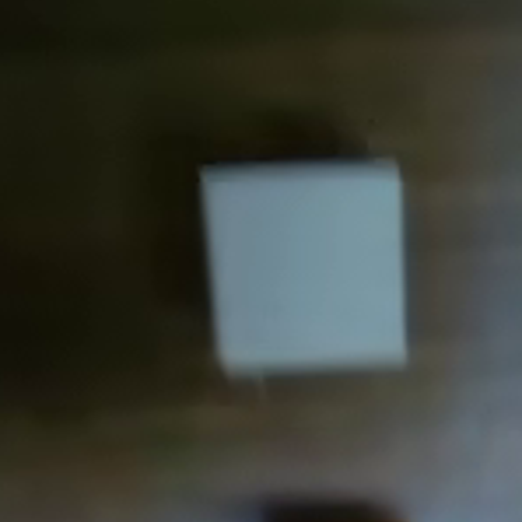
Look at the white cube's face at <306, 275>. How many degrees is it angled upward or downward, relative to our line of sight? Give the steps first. Normal (right, down, forward): x=-0.03, y=0.13, z=-0.99
Result: down by 8 degrees
